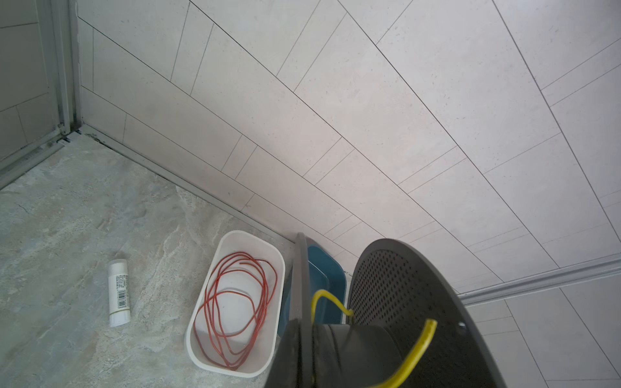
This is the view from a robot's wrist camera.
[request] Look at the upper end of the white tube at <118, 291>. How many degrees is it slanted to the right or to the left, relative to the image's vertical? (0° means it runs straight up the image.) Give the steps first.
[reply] Ends: upper <117, 259>; lower <120, 325>
Result: 3° left
